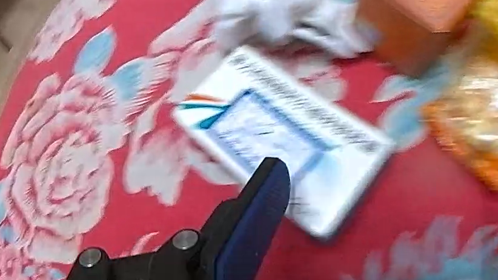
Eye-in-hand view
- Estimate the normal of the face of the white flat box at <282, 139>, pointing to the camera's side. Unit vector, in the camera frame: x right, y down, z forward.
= [-0.27, -0.42, -0.87]
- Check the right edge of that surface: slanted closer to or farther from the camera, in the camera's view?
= closer
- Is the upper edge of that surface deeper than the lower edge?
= yes
